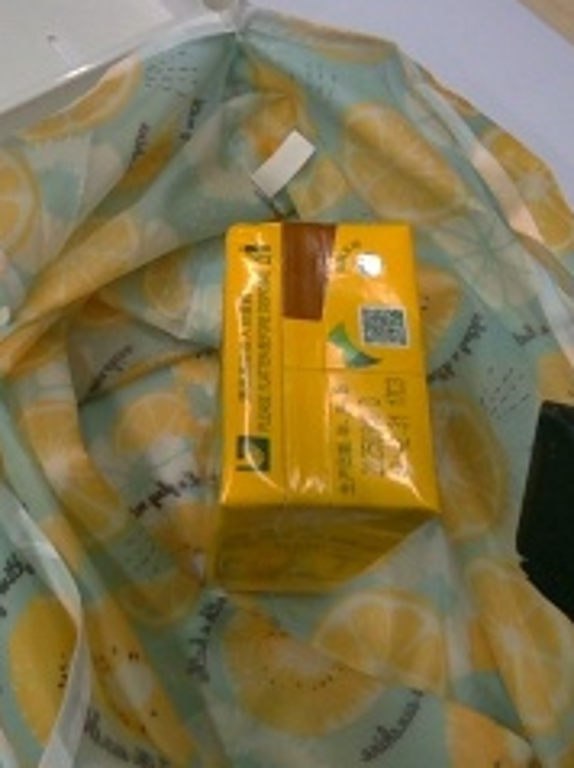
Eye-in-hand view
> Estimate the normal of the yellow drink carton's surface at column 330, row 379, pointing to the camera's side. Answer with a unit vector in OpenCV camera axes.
(0.13, -0.42, -0.90)
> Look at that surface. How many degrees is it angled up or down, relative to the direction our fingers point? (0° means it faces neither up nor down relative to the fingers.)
43 deg up
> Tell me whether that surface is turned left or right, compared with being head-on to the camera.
right
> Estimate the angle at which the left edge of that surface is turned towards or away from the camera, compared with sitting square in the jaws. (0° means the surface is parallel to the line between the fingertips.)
1 deg away
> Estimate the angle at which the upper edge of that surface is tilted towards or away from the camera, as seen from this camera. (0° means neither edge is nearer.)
25 deg away
